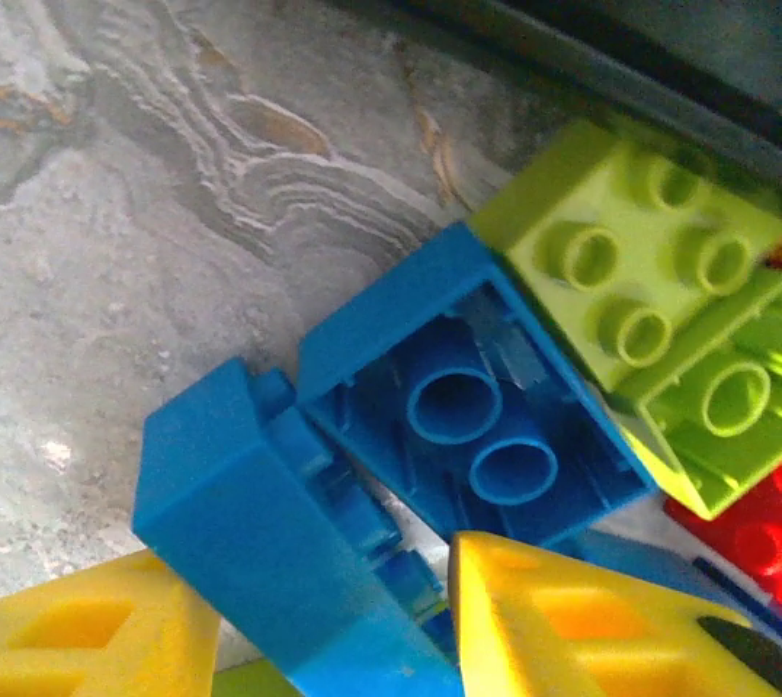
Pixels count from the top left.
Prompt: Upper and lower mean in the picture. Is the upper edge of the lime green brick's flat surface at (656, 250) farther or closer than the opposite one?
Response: closer

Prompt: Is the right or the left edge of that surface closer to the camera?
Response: the left edge

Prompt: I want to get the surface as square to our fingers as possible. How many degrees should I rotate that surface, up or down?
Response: turn it 7 degrees down

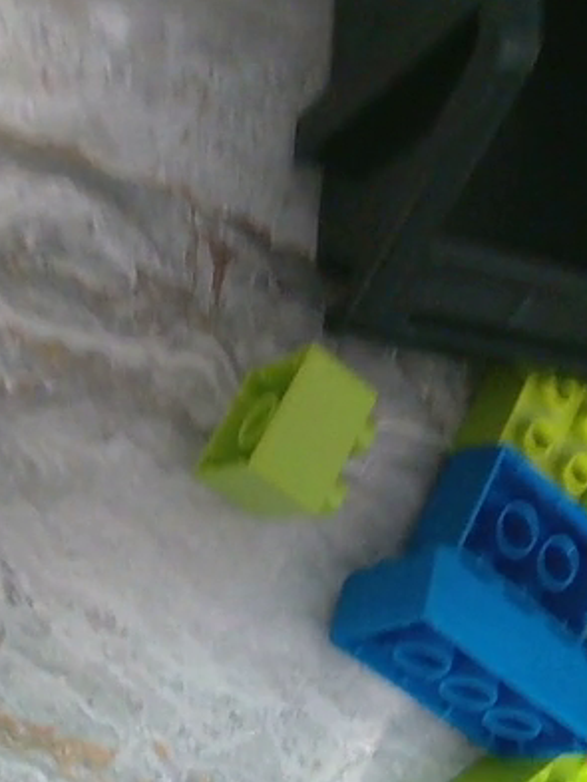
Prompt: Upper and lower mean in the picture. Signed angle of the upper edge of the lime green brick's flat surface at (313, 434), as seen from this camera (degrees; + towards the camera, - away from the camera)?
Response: -5

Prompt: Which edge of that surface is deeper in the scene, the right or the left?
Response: the right edge

